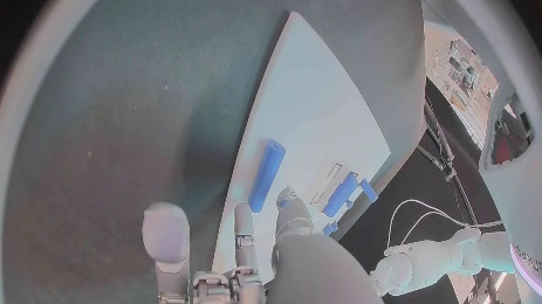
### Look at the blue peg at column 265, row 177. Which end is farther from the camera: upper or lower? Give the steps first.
Ends: upper column 278, row 142; lower column 252, row 211
Axis, lower to upper (right, down, forward): [0.40, -0.85, -0.34]
Result: the lower end

